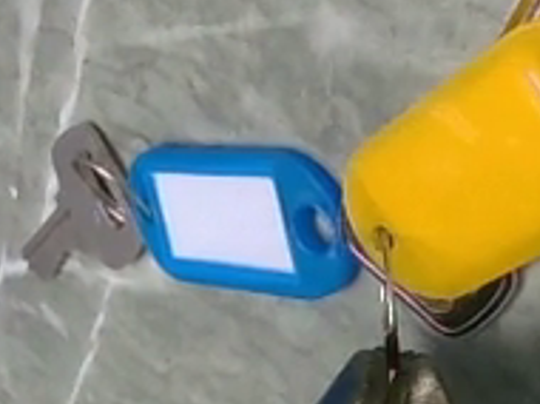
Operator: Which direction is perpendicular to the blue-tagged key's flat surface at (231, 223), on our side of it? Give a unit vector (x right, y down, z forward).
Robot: x=-0.73, y=0.36, z=-0.59
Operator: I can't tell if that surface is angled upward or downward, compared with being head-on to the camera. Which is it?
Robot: Down
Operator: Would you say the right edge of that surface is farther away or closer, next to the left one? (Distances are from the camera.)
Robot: Closer
